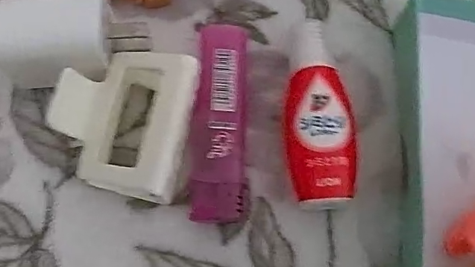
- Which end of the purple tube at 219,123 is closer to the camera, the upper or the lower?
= lower
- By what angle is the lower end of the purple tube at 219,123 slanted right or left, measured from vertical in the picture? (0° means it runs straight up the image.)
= 2° left
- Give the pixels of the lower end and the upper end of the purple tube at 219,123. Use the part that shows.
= 215,222 and 221,23
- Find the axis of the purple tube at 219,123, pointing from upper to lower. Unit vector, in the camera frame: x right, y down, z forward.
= [-0.02, 0.96, -0.26]
